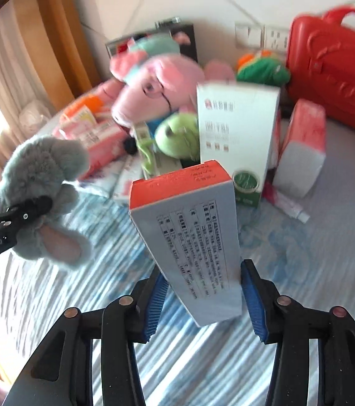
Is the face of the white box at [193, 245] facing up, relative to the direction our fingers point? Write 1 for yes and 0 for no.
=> 0
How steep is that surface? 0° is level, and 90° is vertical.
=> 67 deg
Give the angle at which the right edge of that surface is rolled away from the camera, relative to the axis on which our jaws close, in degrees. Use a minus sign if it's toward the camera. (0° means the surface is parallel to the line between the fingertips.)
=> 15
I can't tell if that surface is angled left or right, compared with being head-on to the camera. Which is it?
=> right
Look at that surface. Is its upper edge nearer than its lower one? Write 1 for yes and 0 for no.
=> 1
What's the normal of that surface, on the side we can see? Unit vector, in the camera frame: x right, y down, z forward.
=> [0.13, 0.51, -0.85]
